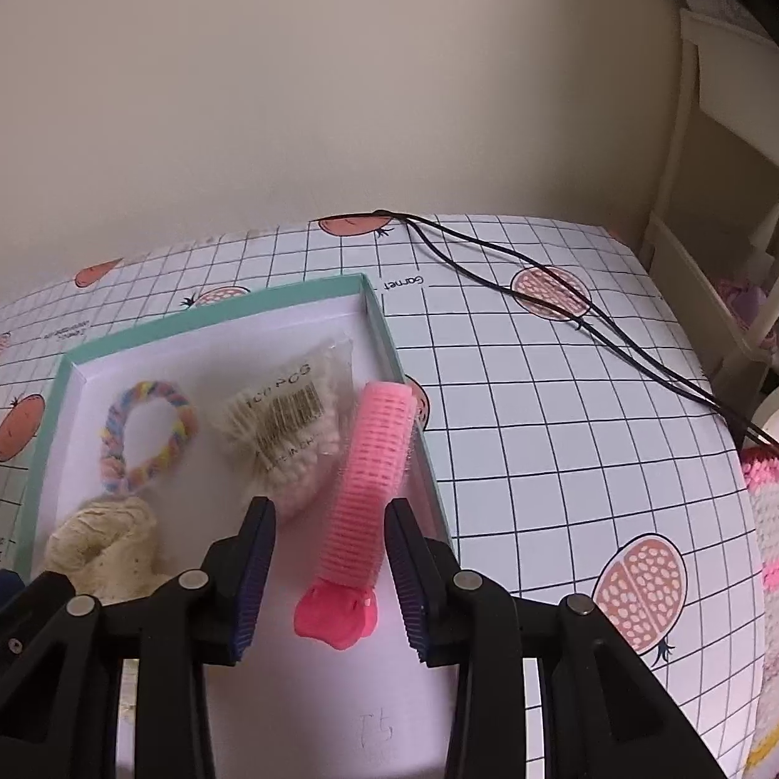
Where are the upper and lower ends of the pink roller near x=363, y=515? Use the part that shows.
x=393, y=382 and x=327, y=646
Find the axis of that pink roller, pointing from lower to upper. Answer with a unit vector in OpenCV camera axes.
(0.19, -0.89, 0.41)
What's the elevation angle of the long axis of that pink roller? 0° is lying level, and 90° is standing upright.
10°
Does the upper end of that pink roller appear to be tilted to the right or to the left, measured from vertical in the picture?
Right
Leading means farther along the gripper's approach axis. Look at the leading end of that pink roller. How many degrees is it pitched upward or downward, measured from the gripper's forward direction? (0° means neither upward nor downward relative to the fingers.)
Up by 55°
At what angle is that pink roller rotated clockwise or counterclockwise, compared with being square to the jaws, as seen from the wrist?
CW by 18°
